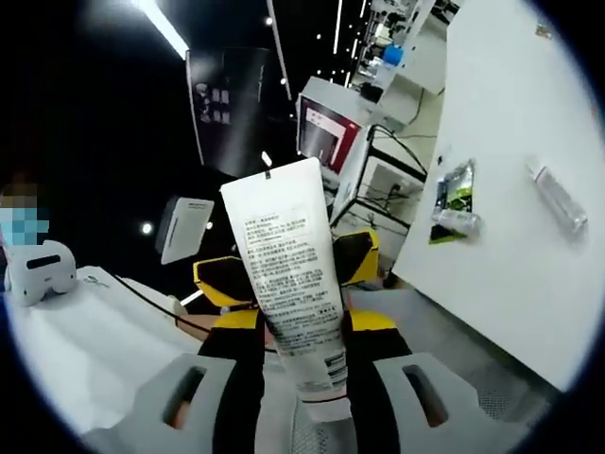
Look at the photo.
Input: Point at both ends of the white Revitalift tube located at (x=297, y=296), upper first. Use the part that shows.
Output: (x=269, y=165) and (x=331, y=422)
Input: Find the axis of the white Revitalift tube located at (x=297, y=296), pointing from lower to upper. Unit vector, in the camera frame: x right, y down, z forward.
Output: [-0.19, -0.97, -0.11]
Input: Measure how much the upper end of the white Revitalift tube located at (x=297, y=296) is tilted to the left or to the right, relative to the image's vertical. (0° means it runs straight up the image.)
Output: 14 degrees to the left
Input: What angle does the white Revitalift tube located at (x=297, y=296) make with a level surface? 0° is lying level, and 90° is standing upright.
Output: 35 degrees
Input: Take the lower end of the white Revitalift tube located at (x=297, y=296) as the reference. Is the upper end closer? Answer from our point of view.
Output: yes
